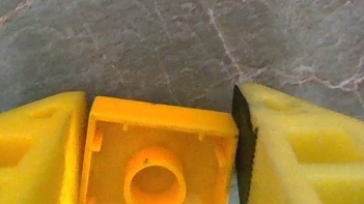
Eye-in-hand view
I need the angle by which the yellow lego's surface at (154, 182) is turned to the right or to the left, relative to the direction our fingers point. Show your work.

Normal (right, down, forward): x=0.06, y=0.43, z=-0.90
Fingers: x=-0.03, y=-0.71, z=0.70
Result: to the right by 2°

